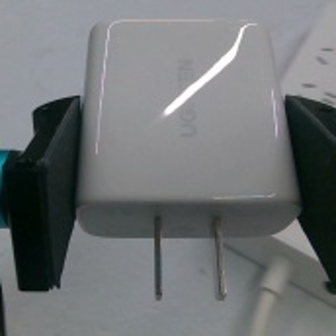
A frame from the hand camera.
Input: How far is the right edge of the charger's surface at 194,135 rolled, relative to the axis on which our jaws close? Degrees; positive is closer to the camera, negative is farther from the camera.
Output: 0
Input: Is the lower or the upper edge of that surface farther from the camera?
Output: the upper edge
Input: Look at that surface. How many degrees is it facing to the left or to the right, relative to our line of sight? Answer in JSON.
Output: {"direction": "right", "degrees": 7}
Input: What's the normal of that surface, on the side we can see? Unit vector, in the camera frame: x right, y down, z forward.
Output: [0.05, -0.41, -0.91]
